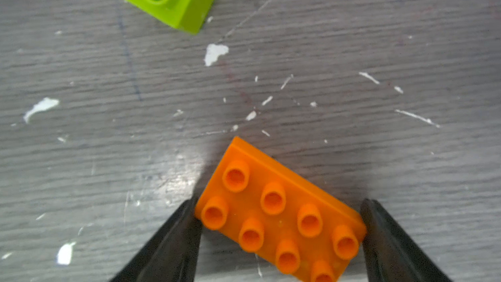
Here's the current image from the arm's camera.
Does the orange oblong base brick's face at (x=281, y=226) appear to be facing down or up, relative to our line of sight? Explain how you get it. Normal (right, down, forward): (-0.16, 0.29, -0.94)
Result: down
